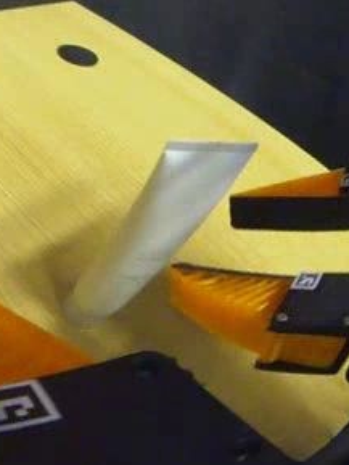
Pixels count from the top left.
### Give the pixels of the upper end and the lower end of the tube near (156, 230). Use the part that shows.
(225, 130) and (72, 322)

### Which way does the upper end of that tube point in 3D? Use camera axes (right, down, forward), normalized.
(0.47, -0.62, -0.62)

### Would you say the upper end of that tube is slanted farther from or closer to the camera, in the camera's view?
Closer

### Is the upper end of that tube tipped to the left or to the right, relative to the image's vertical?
Right

